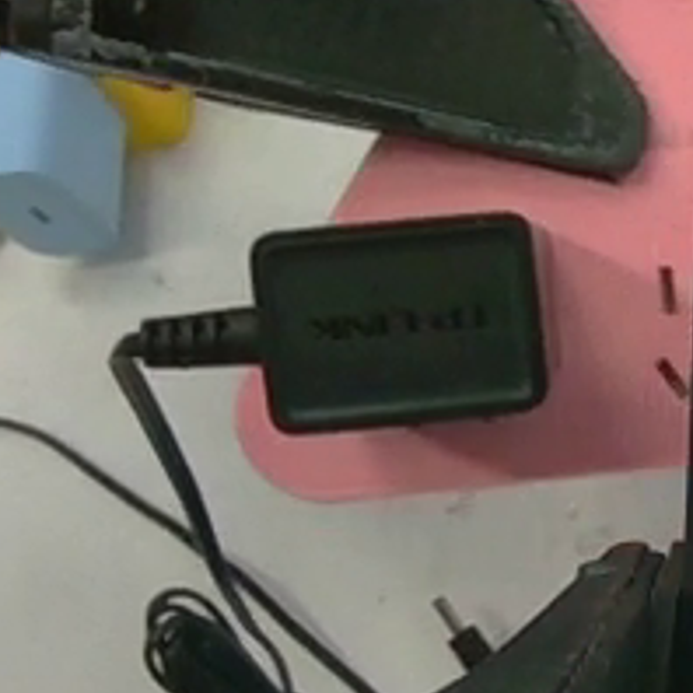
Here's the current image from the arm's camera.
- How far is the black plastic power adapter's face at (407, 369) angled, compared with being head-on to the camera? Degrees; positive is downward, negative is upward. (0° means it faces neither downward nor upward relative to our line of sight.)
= 0
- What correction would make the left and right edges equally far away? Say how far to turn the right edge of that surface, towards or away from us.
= turn it away from us by 7°
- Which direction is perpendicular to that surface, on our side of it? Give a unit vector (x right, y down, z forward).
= [-0.15, -0.01, -0.99]
